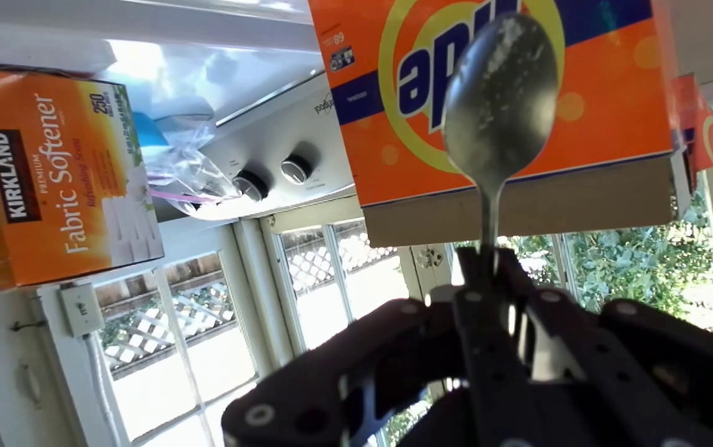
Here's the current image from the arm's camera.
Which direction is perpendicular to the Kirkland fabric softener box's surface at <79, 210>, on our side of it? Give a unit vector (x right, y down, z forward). (0.79, -0.15, -0.60)
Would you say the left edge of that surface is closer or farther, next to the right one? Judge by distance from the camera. closer
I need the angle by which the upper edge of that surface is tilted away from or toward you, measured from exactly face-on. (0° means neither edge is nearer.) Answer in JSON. {"direction": "away", "degrees": 11}
